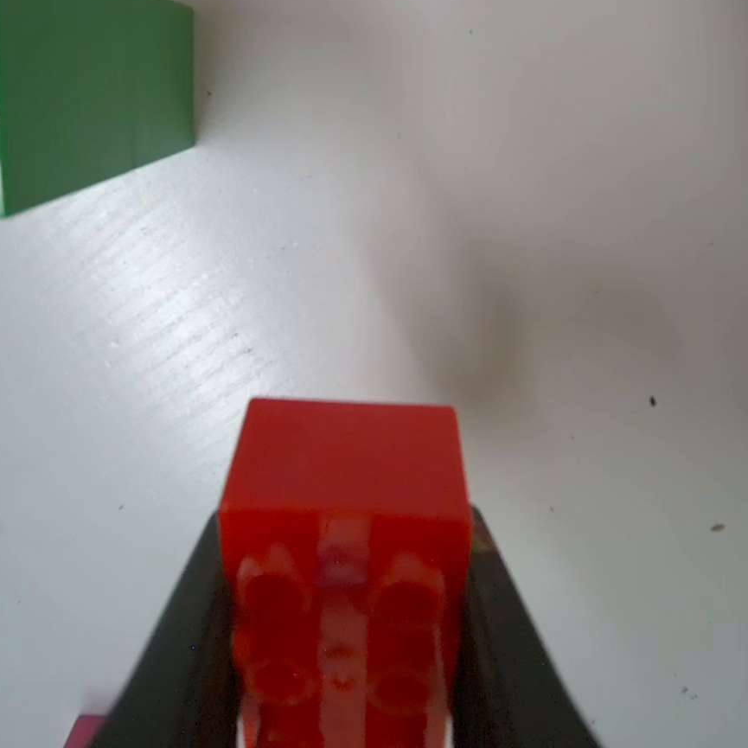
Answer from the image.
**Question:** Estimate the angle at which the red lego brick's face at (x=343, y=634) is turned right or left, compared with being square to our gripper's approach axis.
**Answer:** Left by 3°.

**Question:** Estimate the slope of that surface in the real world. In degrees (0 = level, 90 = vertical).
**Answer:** 5°.

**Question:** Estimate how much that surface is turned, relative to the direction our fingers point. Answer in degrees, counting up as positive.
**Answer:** 17

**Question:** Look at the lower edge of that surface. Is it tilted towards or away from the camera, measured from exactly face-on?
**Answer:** Away.

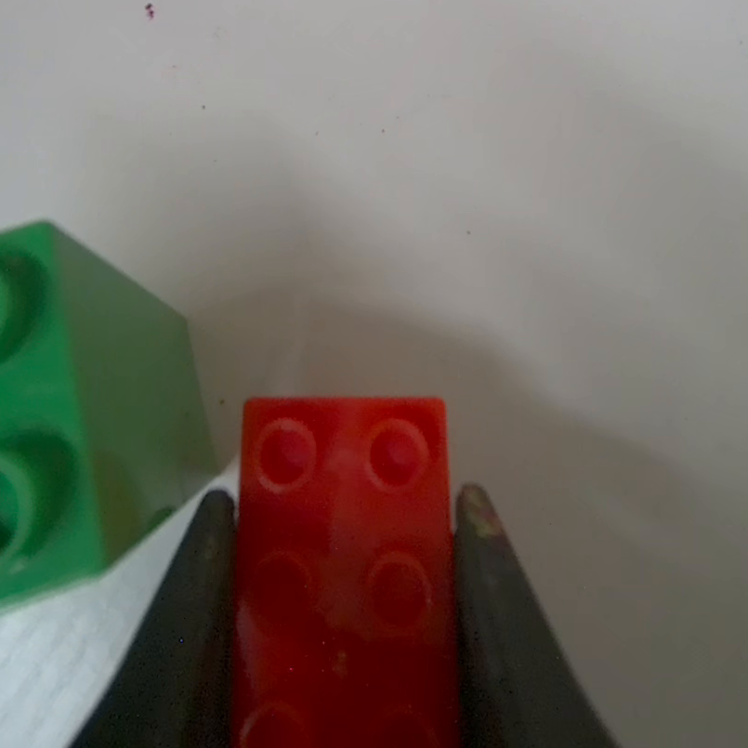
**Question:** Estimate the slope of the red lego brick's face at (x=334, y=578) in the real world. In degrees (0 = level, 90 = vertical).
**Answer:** 8°.

